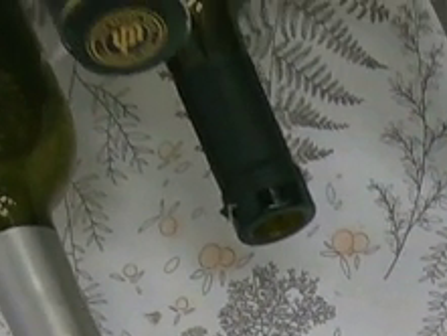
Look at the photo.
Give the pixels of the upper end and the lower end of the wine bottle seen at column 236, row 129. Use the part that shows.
column 188, row 2 and column 279, row 240

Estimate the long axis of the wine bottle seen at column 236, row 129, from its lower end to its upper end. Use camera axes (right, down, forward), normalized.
(-0.30, -0.85, 0.44)

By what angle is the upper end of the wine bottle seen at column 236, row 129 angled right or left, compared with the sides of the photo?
Left by 21 degrees.

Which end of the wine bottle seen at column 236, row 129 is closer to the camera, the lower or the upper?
The lower end.

